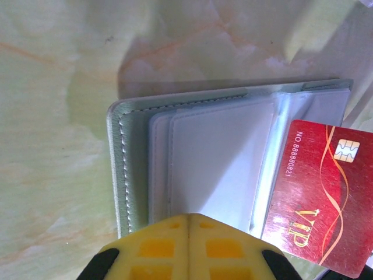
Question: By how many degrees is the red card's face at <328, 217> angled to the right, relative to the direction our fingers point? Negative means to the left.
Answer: -36

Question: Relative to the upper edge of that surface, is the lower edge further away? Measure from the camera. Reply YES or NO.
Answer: YES

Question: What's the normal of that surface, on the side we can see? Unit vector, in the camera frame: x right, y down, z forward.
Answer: (-0.58, 0.11, -0.81)

